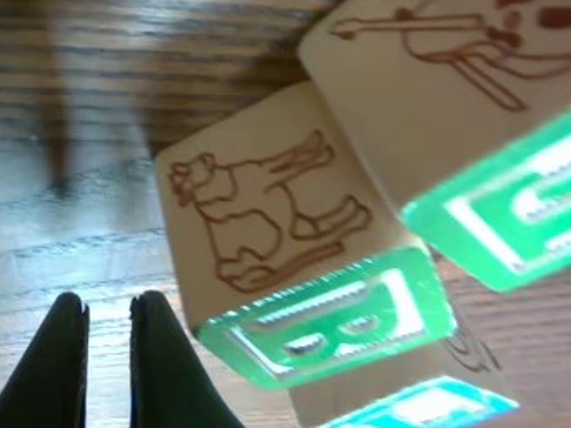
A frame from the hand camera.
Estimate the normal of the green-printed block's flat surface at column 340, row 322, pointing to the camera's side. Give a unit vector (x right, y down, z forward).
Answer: x=0.27, y=0.72, z=-0.64
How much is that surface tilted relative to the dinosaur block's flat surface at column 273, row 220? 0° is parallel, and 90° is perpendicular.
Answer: 83 deg.
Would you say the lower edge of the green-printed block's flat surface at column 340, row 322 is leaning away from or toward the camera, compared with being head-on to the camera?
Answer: Away.
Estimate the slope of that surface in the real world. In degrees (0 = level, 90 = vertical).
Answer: 6 deg.
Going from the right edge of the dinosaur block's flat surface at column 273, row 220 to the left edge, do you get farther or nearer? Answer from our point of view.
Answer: Farther.
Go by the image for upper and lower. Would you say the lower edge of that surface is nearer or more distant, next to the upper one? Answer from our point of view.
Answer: Nearer.
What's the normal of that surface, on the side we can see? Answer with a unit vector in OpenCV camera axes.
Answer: x=-0.31, y=-0.45, z=-0.83
